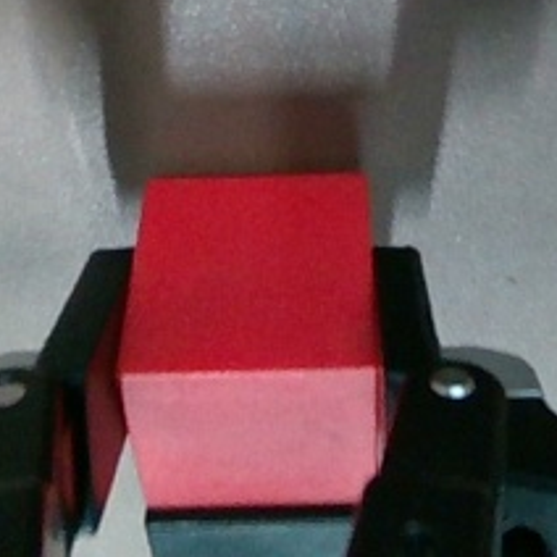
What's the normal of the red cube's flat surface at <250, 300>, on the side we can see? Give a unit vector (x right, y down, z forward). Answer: x=-0.05, y=-0.64, z=-0.77
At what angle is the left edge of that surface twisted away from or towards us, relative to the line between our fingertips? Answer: away from us by 1°
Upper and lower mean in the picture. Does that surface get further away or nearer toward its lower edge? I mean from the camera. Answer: nearer
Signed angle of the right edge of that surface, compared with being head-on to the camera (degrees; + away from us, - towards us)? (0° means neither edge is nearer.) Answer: -5
